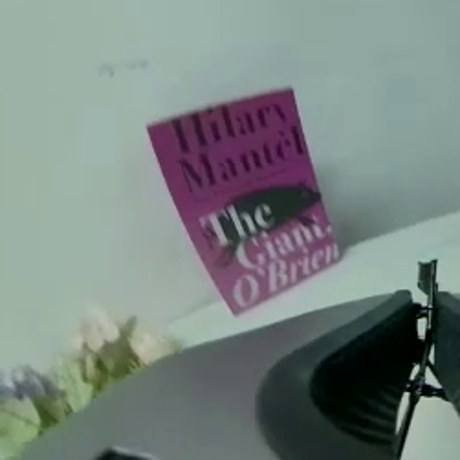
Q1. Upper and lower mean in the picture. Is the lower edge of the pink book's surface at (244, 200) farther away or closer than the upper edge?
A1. Farther away.

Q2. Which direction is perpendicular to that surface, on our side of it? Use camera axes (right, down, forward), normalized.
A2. [0.08, 0.34, -0.94]

